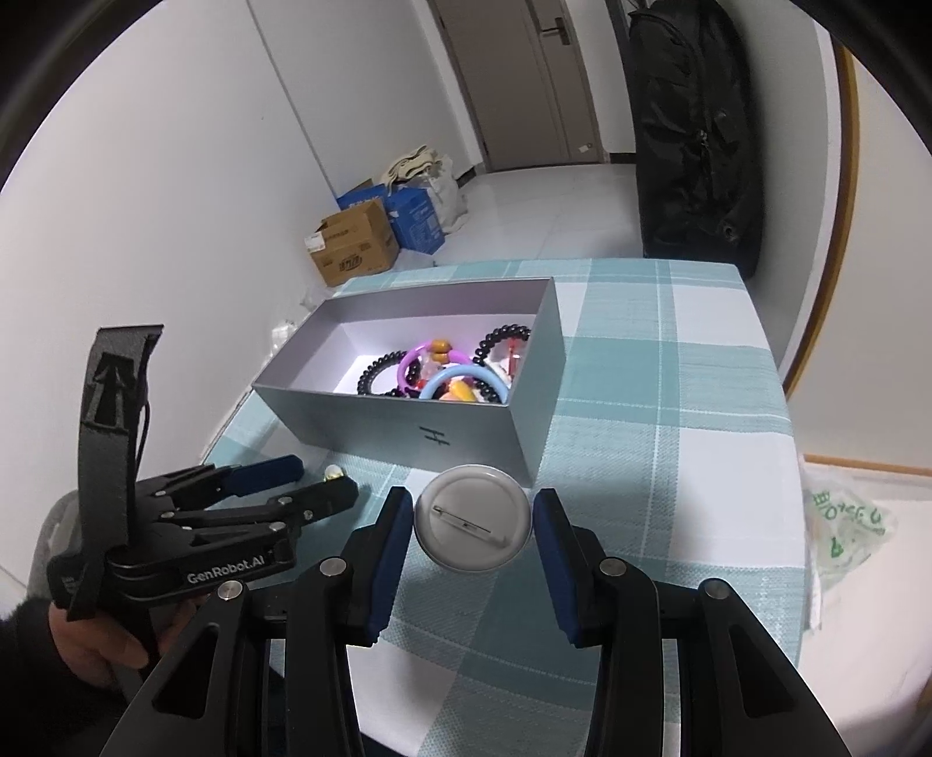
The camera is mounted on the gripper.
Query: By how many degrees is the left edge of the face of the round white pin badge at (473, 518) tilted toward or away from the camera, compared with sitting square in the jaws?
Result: away by 1°
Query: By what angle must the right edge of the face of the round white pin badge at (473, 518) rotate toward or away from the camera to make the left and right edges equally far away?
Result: 0°
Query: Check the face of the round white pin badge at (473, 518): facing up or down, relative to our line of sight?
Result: up
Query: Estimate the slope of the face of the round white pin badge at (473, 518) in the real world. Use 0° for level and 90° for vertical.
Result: 18°
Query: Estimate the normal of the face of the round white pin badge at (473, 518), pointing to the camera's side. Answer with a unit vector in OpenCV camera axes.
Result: (-0.02, -0.62, -0.78)
